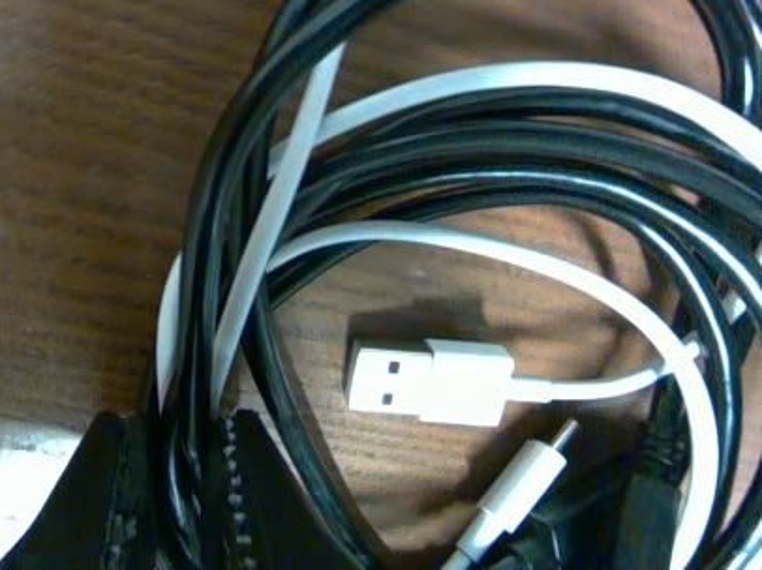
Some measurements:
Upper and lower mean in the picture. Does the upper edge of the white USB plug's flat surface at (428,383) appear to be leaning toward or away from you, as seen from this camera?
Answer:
toward
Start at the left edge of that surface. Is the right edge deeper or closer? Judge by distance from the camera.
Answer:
deeper
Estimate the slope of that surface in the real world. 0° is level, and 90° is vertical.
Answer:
6 deg
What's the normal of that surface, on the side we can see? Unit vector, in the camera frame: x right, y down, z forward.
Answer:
(0.36, 0.35, -0.86)
